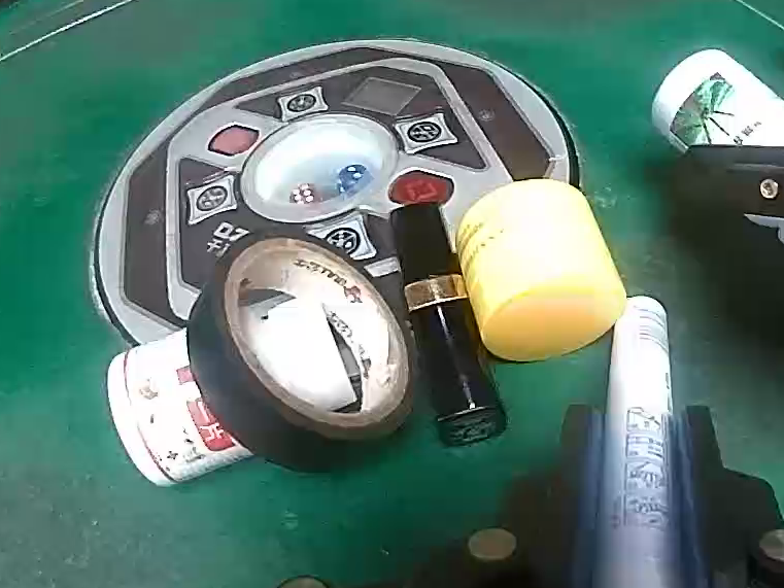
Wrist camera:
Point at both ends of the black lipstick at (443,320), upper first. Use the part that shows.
(413,195) and (478,442)

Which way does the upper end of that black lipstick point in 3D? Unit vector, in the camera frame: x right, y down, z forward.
(-0.17, -0.82, 0.55)

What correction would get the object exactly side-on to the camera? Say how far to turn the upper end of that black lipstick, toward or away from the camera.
Turn it 31 degrees toward the camera

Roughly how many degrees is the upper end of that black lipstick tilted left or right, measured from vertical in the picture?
15 degrees left

